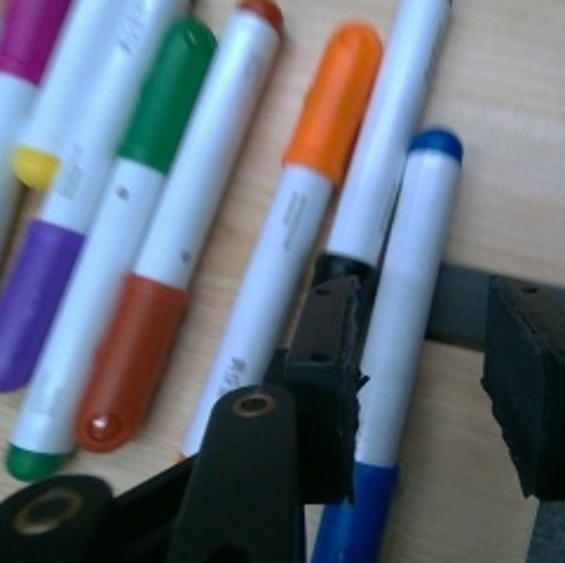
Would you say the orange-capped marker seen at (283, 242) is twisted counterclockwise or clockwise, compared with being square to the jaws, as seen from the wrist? CW
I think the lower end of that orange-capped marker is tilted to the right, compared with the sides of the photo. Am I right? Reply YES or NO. NO
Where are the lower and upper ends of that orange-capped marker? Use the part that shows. (202, 459) and (366, 24)
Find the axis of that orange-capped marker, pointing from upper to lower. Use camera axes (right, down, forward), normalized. (-0.35, 0.94, -0.02)
